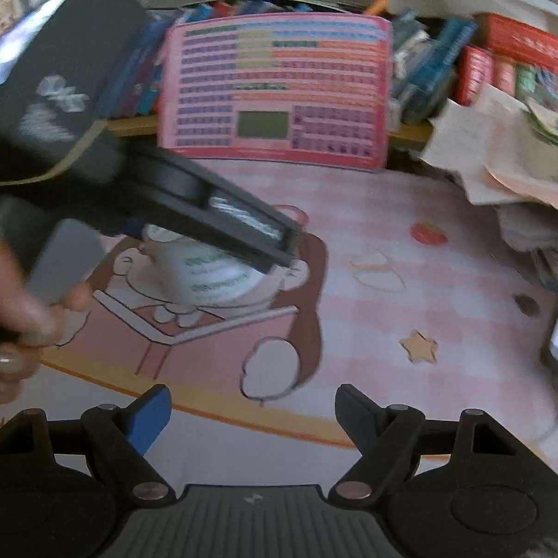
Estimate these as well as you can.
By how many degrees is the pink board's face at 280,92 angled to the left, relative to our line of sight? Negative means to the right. 15
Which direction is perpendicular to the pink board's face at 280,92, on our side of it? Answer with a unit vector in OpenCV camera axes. [-0.25, 0.28, -0.93]
